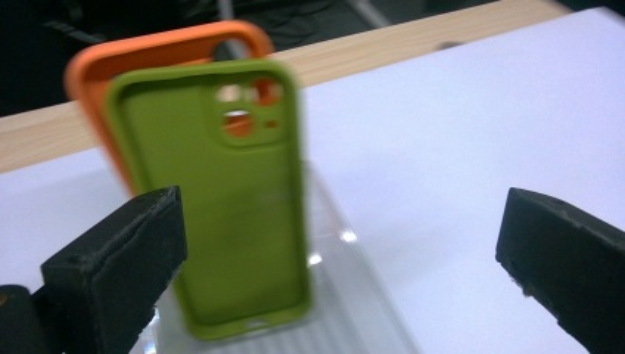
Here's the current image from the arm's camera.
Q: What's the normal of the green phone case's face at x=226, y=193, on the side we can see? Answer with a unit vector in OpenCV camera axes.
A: (0.19, 0.50, -0.84)
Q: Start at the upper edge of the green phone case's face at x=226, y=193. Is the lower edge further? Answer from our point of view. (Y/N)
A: Y
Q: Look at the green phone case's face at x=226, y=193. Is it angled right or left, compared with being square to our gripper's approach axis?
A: Right
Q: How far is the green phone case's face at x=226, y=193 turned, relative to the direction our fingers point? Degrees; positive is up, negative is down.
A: -12
